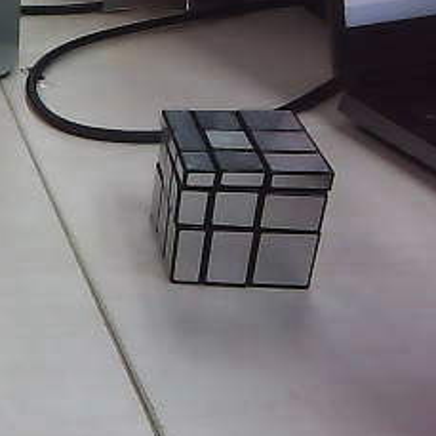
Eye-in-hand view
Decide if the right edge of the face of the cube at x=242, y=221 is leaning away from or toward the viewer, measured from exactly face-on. away
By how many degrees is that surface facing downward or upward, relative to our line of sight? 34 degrees down
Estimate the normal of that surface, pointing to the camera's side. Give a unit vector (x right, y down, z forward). (0.19, 0.54, -0.82)
